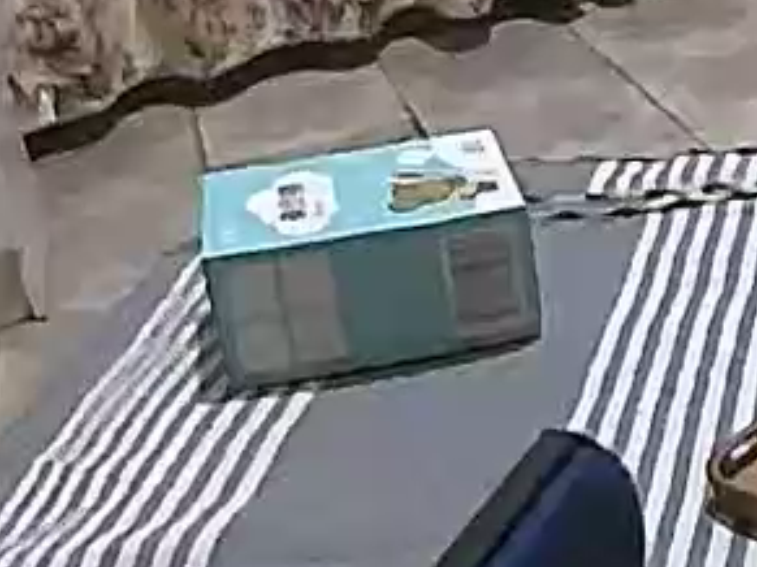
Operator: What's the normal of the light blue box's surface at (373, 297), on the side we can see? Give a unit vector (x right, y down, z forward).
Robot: [0.07, 0.37, -0.93]
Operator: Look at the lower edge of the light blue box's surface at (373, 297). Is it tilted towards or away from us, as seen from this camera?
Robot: away
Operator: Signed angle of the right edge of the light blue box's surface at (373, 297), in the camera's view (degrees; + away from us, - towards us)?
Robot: 4
